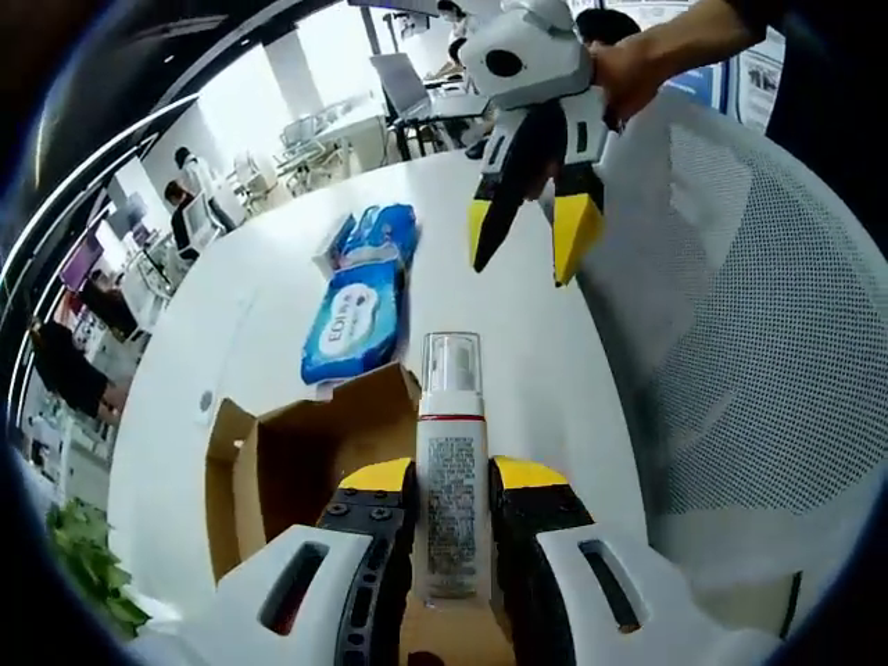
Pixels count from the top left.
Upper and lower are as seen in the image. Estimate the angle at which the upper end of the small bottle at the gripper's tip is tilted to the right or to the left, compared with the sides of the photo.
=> To the left by 1°.
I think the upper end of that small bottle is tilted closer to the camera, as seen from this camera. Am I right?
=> No.
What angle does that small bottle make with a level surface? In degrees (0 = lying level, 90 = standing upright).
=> 1°.
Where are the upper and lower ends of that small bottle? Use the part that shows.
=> 450,333 and 454,604
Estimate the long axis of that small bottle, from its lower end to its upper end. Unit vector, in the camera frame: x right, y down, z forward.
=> [0.01, -0.79, 0.61]
